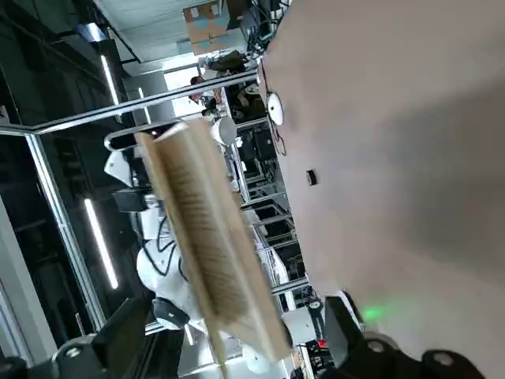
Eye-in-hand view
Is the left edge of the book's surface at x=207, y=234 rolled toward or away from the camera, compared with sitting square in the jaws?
away
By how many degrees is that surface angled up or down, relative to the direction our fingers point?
9 deg down
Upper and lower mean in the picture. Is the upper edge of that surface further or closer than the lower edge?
closer
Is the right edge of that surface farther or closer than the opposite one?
closer
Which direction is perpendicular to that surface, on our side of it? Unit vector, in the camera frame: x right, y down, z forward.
x=-0.67, y=0.20, z=-0.71
